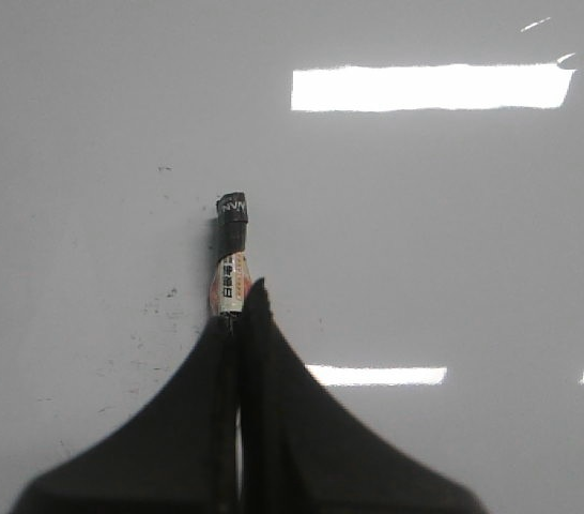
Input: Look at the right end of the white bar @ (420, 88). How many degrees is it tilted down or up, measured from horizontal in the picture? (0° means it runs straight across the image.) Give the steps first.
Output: Ends: right (571, 86); left (291, 91)
Result: 1 deg up
